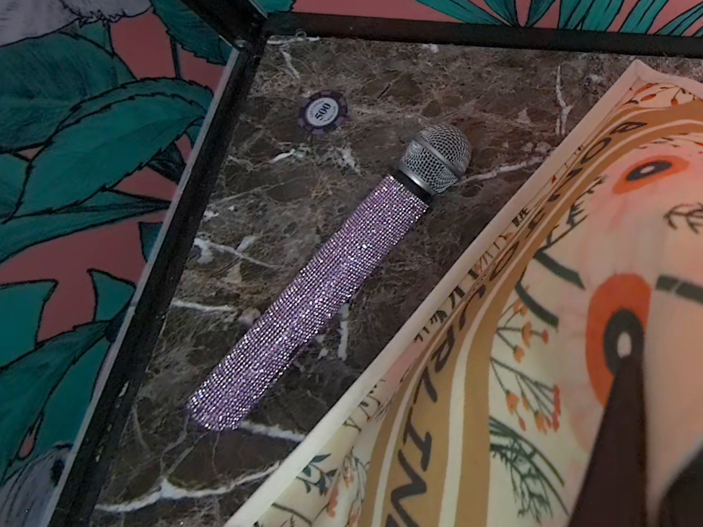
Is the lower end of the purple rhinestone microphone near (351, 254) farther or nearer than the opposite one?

Farther

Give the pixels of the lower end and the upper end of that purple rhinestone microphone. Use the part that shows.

(199, 424) and (460, 132)

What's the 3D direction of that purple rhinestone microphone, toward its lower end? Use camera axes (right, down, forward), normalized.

x=-0.63, y=0.76, z=0.18

